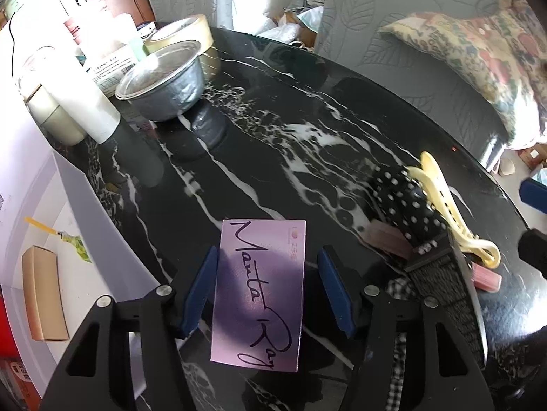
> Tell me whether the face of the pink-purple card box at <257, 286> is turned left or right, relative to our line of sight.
left
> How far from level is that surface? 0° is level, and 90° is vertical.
1 degree
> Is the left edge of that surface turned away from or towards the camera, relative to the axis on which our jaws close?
away
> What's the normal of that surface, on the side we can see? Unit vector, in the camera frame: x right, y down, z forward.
[-0.11, -0.35, -0.93]
